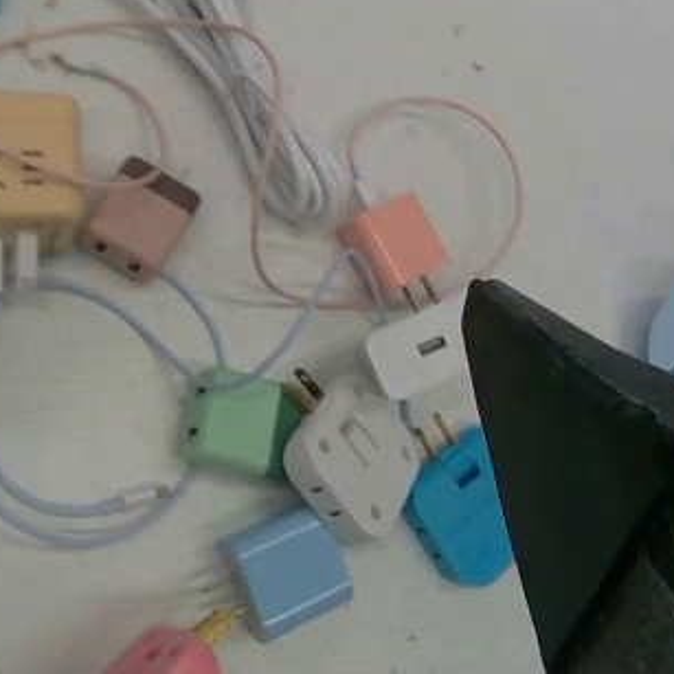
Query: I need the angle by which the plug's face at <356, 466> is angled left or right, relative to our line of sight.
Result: 48 degrees right
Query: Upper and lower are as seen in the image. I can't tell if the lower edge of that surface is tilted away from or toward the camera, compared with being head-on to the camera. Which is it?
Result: toward the camera
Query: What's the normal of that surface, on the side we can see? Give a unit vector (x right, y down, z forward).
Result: x=0.70, y=-0.38, z=-0.60
